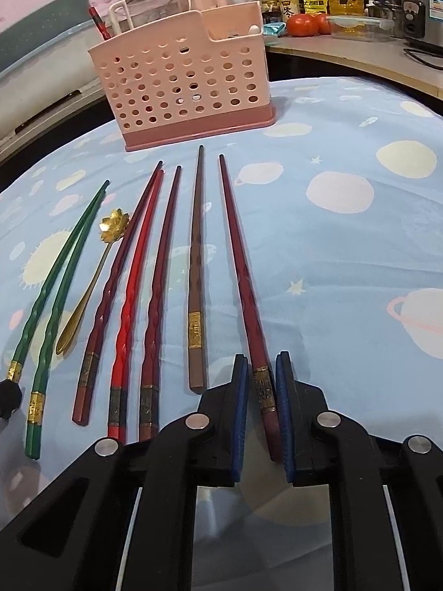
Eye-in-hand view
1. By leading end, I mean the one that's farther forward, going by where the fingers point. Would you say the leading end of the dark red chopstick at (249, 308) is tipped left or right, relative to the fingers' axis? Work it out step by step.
Ends: upper (221, 154); lower (280, 462)
Axis, lower to upper (right, down, forward): (-0.10, -0.79, 0.61)
Fingers: (0.13, -0.27, 0.95)
Result: left
